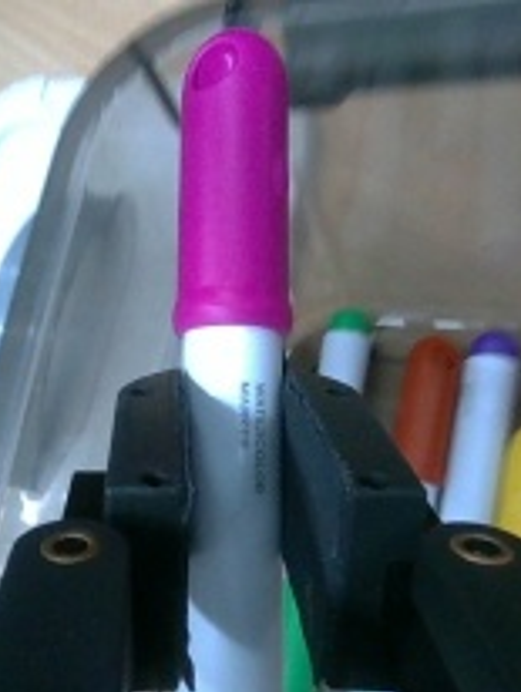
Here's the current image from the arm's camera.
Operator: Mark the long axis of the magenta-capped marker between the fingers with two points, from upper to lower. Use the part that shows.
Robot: (x=234, y=28) and (x=238, y=331)
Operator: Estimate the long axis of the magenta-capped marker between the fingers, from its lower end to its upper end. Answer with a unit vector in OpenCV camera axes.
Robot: [-0.02, -0.98, 0.20]
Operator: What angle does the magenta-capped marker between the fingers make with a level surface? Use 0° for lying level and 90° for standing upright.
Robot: 11 degrees
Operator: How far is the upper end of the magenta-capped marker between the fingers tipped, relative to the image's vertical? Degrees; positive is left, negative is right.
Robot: 1
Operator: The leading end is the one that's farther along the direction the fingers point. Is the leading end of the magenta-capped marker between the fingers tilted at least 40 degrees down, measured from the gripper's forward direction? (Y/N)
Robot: N
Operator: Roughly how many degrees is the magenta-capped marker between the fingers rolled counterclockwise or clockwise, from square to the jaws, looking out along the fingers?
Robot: 0 degrees
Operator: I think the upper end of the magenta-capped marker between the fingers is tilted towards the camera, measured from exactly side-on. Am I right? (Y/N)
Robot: N
